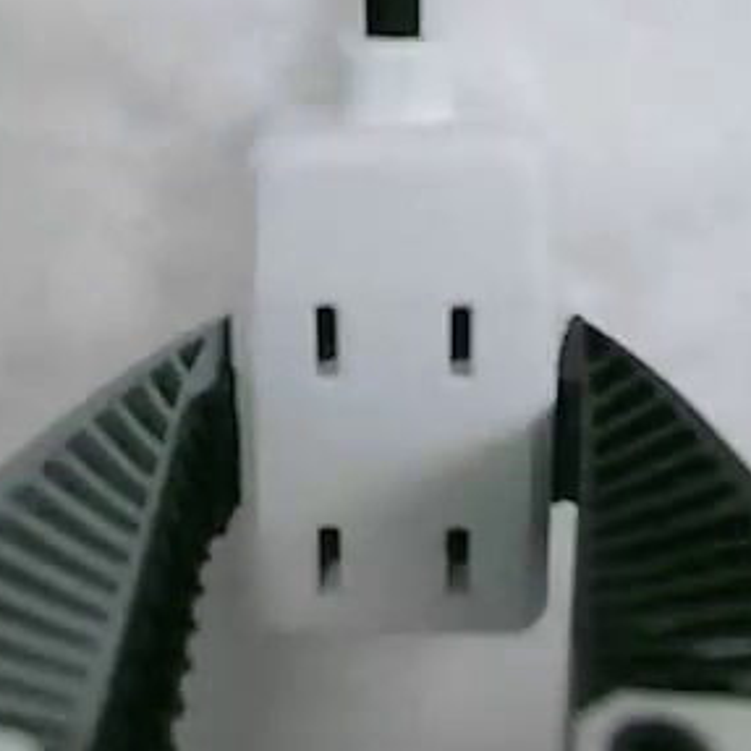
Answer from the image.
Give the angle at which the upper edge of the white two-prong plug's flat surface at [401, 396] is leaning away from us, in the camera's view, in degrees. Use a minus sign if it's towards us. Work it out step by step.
Normal (right, down, forward): [-0.02, 0.38, -0.93]
Result: -23
